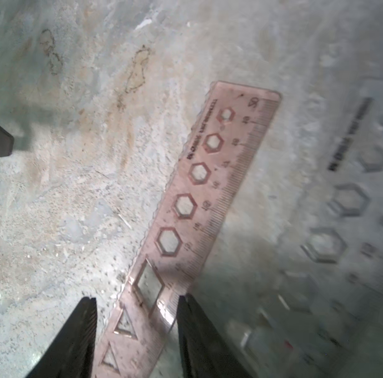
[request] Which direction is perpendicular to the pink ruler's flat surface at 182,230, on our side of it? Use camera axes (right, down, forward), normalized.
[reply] [-0.24, -0.11, -0.96]
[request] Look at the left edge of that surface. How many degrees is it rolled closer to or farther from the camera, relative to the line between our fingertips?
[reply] 29° farther from the camera
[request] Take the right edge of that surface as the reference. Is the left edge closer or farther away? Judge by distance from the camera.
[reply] farther away
